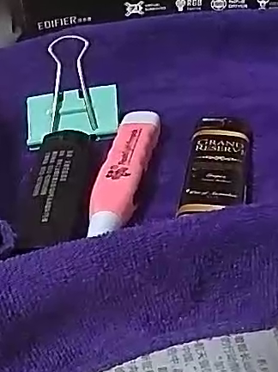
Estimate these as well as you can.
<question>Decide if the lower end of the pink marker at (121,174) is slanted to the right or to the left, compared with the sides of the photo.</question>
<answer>Left.</answer>
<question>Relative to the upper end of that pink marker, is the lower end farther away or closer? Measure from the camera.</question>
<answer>Closer.</answer>
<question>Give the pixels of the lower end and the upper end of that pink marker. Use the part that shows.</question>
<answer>(97,240) and (146,110)</answer>
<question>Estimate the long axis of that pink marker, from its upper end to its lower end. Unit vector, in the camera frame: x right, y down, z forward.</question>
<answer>x=-0.17, y=0.58, z=-0.79</answer>
